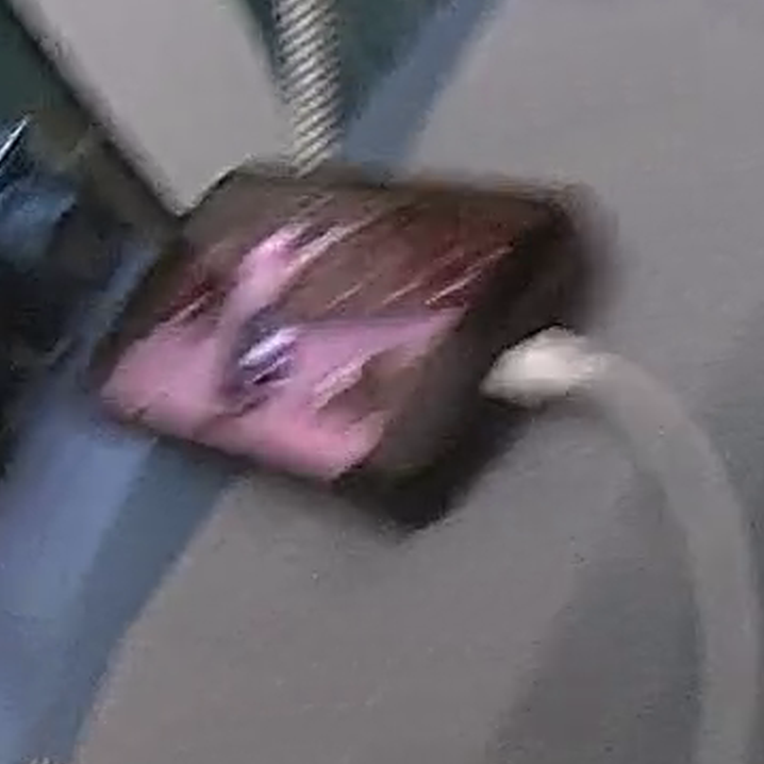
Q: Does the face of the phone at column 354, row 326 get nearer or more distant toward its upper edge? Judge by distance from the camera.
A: more distant
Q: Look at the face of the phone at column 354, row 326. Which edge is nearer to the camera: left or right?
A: right
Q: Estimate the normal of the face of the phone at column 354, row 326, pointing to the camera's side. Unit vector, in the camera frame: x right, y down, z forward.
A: [-0.57, -0.60, -0.55]
